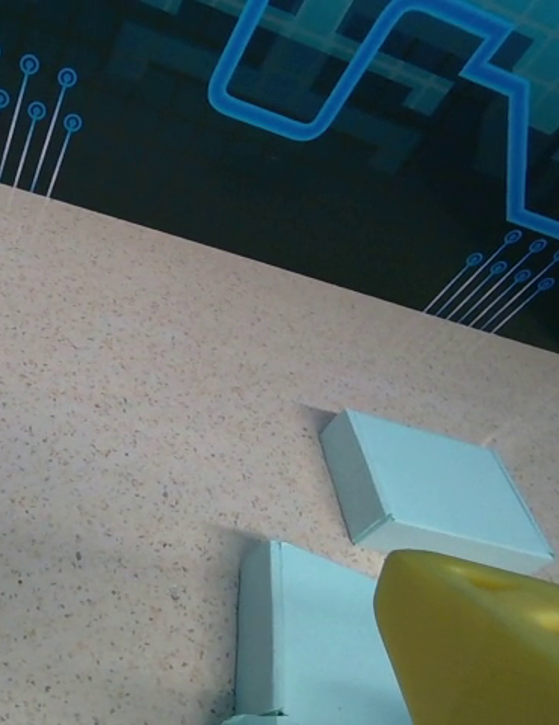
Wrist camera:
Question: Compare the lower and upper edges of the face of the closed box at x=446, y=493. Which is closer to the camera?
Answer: Lower.

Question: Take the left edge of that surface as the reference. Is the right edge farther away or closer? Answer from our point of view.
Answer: Farther away.

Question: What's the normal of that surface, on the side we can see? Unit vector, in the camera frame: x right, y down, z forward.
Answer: x=0.52, y=-0.66, z=-0.55

